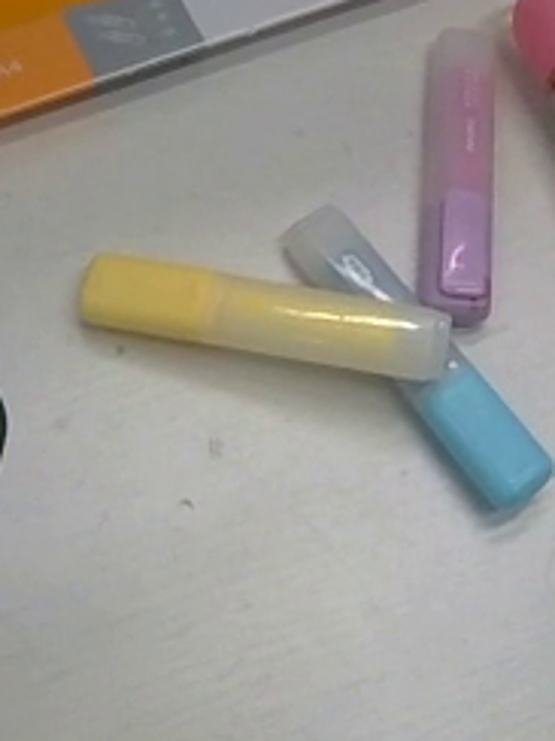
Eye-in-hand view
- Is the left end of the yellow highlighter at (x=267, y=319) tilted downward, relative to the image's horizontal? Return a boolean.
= false
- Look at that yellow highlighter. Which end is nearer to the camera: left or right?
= right
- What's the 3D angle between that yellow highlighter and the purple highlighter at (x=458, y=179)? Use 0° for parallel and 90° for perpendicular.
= 83 deg
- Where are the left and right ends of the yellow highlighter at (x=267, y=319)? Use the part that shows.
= (x=82, y=284) and (x=449, y=353)
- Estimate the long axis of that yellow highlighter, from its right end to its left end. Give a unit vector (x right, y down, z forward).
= (-0.97, -0.19, 0.13)
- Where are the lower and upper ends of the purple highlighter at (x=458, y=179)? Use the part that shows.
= (x=453, y=326) and (x=462, y=31)
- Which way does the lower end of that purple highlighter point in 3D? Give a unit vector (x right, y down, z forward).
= (-0.10, 0.91, -0.41)
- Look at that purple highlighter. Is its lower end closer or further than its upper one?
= closer
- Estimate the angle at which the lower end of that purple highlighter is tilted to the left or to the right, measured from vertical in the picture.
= left by 2 deg
